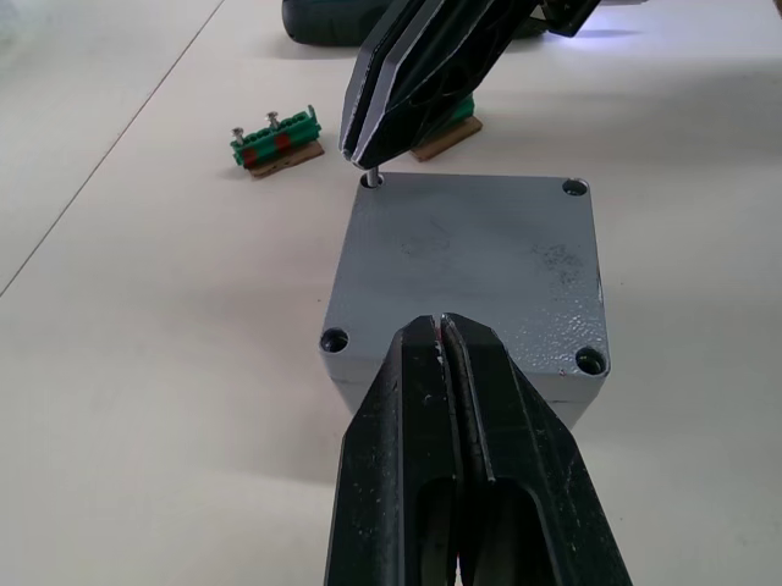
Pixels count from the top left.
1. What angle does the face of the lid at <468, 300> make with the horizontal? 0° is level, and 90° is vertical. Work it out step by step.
Normal (right, down, forward): x=-0.04, y=-0.61, z=-0.79
Up: x=-0.10, y=-0.55, z=-0.83
Result: 5°.
